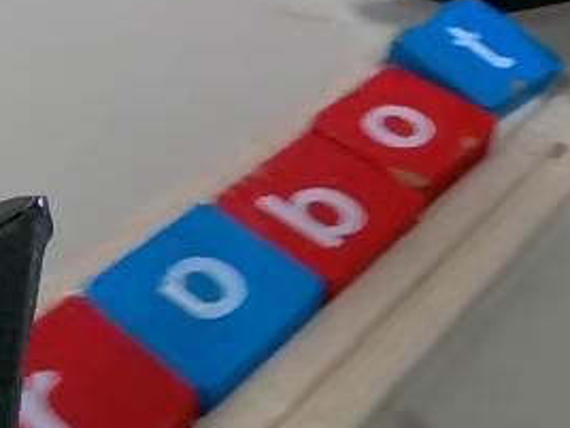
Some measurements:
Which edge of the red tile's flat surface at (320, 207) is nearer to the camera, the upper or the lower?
lower
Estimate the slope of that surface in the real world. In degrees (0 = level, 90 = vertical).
1 deg
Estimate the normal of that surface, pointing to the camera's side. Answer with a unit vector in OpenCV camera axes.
(0.09, -0.71, -0.69)
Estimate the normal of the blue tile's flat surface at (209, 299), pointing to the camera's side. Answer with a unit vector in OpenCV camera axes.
(0.09, -0.69, -0.72)
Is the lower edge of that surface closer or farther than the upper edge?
closer
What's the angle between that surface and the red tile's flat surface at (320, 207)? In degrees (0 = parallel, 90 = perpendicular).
2 deg
